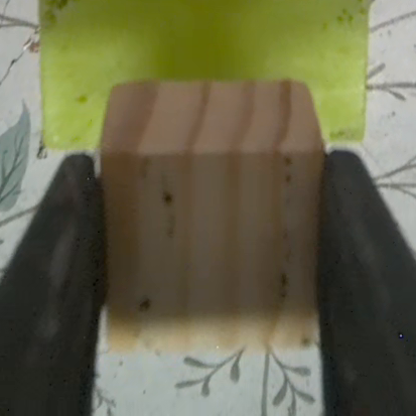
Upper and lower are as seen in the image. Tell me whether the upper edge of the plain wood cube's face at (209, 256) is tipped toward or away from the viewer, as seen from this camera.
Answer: toward
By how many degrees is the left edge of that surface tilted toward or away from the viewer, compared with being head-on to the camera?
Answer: 2 deg toward
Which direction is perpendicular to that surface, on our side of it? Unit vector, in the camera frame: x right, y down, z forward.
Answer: [0.03, 0.53, -0.85]
